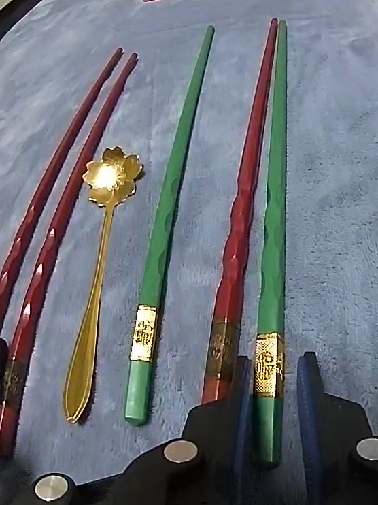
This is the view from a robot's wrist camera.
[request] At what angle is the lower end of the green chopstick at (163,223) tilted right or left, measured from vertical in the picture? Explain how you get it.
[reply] Ends: lower (134,425); upper (212,26)
Result: left by 11 deg
